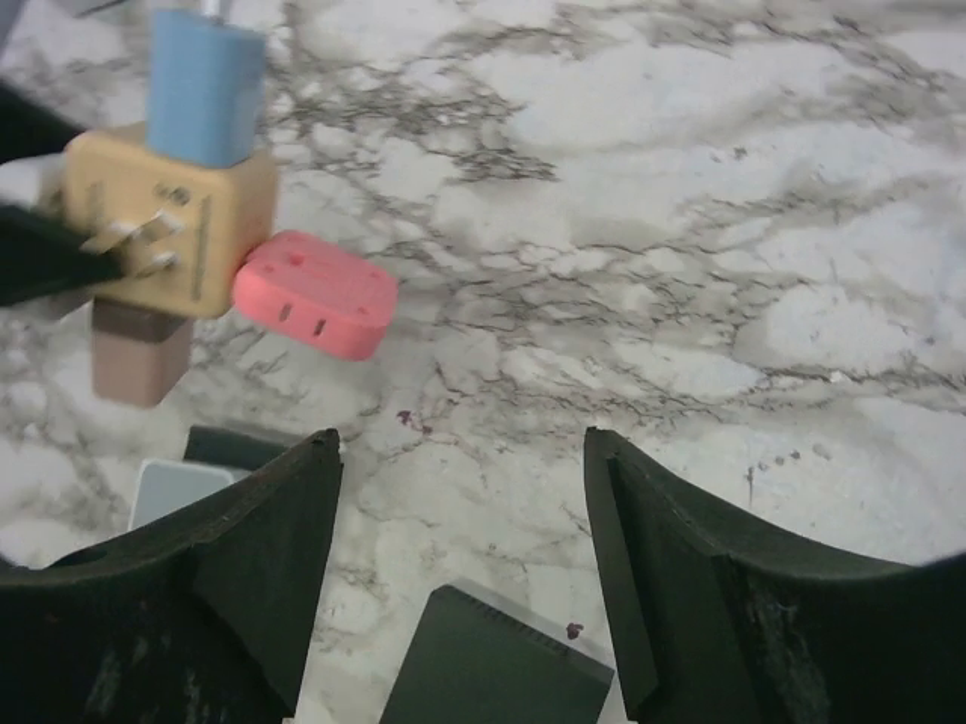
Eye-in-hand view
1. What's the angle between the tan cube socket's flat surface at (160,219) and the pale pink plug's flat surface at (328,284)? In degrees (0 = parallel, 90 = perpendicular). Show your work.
Normal (right, down, forward): x=0.05, y=0.41, z=-0.91
Other normal: x=0.40, y=-0.74, z=-0.54
Result: 78 deg
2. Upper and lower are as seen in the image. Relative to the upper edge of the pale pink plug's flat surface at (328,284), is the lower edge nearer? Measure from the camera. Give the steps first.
Normal (right, down, forward): x=0.40, y=-0.74, z=-0.54
Result: Yes
